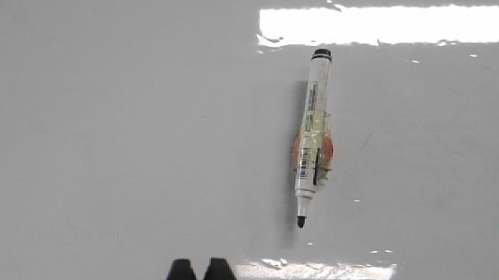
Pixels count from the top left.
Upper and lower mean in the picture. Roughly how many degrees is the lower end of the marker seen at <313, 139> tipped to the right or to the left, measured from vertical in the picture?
to the left by 6 degrees
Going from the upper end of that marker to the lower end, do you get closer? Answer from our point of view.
yes
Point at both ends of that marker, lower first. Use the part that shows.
<304, 227> and <322, 49>
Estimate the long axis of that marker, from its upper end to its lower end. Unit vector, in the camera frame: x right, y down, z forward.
(-0.12, 0.95, -0.27)
